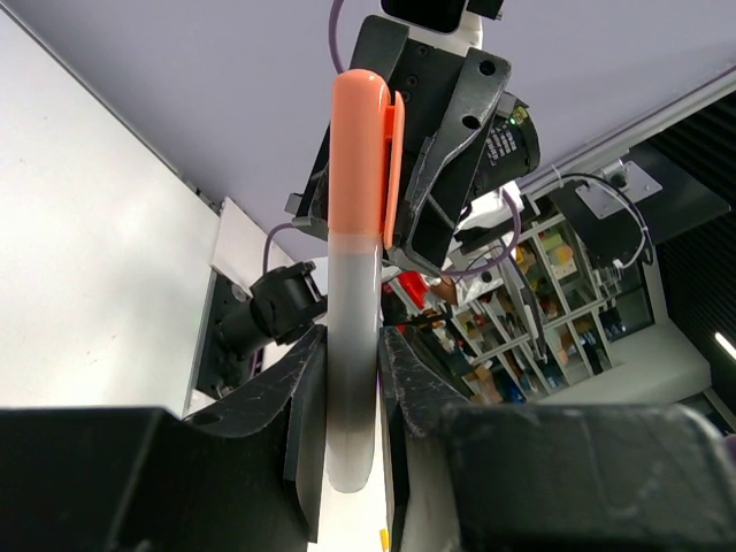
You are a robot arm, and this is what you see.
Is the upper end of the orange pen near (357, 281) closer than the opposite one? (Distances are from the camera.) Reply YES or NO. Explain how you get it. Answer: Ends: upper (368, 70); lower (346, 491)
Axis, lower to upper (right, down, forward): (0.06, -0.97, -0.25)
Result: YES
